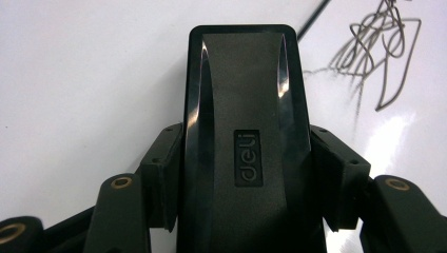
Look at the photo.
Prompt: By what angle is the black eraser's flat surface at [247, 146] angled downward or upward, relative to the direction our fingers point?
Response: 35 deg up.

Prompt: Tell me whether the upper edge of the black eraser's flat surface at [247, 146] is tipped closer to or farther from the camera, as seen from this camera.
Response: Farther.

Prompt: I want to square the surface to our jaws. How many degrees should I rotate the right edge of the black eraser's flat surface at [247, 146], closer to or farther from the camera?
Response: 0 deg.

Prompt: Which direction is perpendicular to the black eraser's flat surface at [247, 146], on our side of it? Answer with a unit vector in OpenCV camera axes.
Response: x=0.00, y=-0.31, z=-0.95

